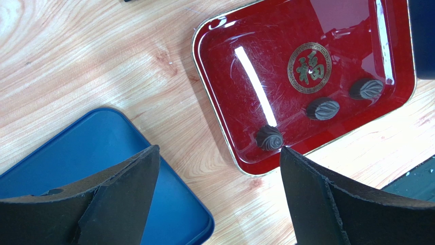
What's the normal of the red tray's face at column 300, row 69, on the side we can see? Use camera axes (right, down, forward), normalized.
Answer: (0.20, 0.21, -0.96)
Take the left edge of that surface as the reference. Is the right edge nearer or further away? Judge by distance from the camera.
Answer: Further away.
